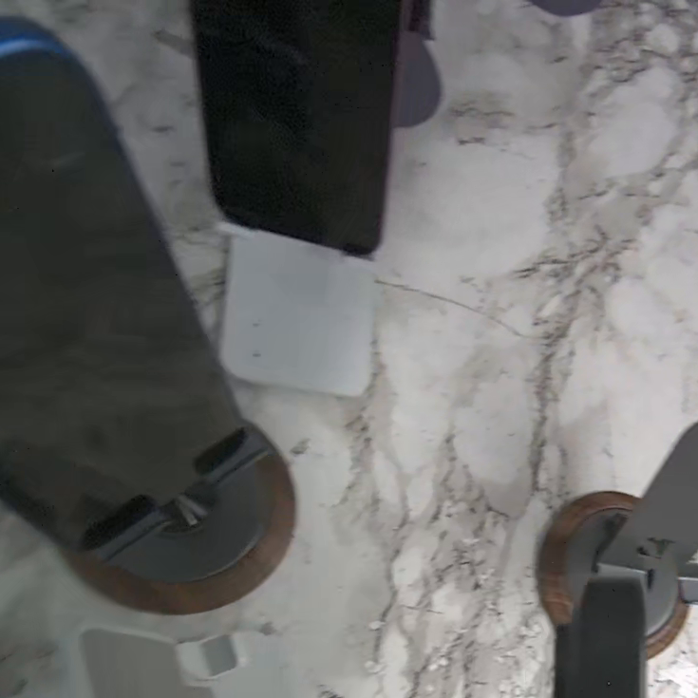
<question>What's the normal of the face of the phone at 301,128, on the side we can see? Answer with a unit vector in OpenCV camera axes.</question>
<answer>x=-0.09, y=0.68, z=-0.73</answer>
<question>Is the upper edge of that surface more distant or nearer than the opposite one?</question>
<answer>Nearer</answer>
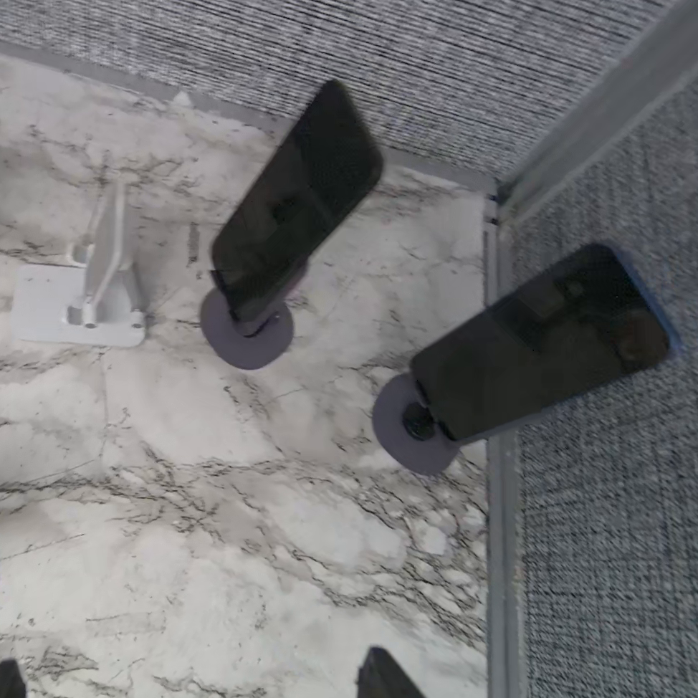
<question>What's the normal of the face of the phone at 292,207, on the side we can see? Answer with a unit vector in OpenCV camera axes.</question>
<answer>x=-0.60, y=0.03, z=-0.80</answer>
